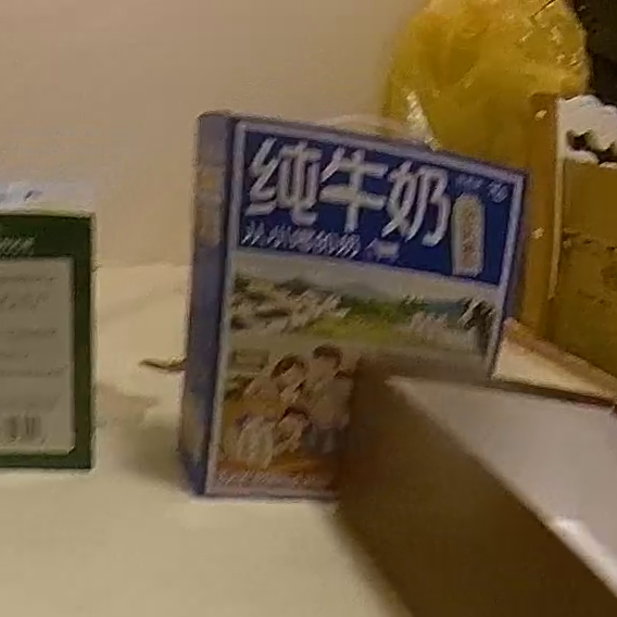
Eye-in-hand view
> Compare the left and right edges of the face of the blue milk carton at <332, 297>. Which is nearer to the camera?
the left edge
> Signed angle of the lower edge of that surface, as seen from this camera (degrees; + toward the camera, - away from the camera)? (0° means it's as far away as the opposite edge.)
-13
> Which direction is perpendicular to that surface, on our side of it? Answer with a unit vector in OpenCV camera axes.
[0.31, 0.22, -0.92]
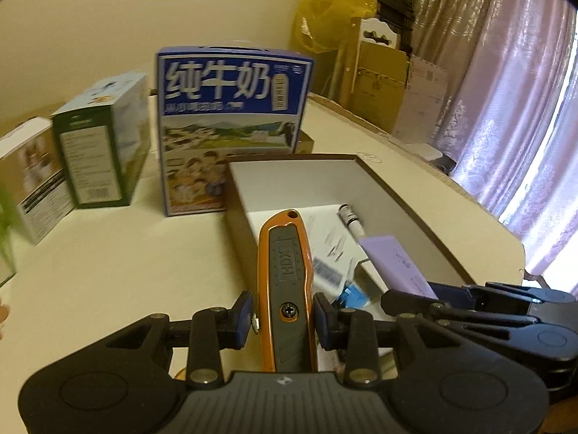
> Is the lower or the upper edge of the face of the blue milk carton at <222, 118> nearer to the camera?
the upper edge
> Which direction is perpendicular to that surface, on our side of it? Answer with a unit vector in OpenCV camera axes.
[0.33, 0.63, -0.70]
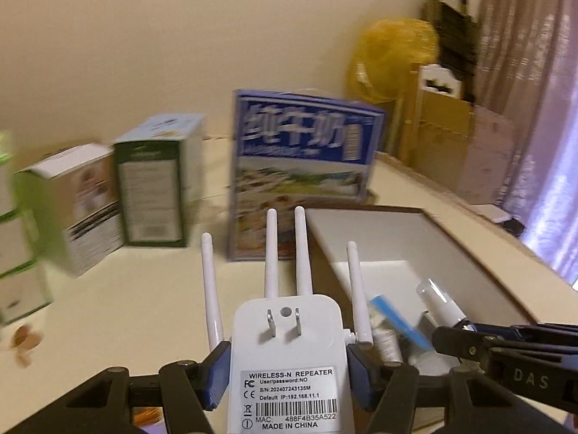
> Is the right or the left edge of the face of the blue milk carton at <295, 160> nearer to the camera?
the left edge
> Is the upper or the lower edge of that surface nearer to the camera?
the upper edge
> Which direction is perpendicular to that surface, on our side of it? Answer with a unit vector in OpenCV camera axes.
[0.20, 0.45, -0.87]
